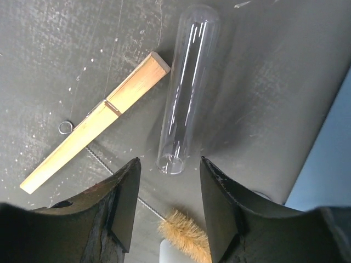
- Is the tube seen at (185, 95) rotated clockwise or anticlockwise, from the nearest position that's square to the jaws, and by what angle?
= Clockwise by 8°.
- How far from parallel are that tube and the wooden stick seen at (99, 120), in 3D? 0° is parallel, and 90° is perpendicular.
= 39°.
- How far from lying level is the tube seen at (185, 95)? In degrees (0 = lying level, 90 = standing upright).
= 0°.
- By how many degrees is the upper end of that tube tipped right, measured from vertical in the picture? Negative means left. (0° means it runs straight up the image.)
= 11
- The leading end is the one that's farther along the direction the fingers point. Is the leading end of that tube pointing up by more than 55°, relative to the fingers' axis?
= Yes.
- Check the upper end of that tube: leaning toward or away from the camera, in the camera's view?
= Toward.
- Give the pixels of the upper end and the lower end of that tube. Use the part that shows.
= (203, 5) and (169, 174)
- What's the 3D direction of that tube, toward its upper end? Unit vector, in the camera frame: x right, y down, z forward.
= x=0.16, y=-0.82, z=-0.55
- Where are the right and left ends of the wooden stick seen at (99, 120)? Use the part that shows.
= (163, 60) and (24, 190)
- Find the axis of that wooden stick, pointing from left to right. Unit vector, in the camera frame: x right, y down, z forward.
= x=0.74, y=-0.51, z=-0.45
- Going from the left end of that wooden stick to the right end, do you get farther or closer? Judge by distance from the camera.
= Closer.
